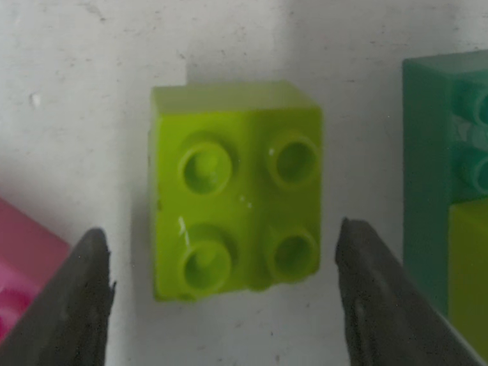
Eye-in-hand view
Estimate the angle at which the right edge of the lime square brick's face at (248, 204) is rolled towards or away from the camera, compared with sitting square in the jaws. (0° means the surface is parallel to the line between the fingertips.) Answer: 10 degrees away
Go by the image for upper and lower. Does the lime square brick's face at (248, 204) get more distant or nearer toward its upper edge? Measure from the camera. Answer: nearer
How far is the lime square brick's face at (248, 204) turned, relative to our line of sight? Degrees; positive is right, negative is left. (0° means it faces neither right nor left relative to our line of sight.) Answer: 20
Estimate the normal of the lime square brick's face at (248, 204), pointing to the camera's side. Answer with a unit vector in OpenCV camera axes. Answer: [0.30, 0.39, -0.87]
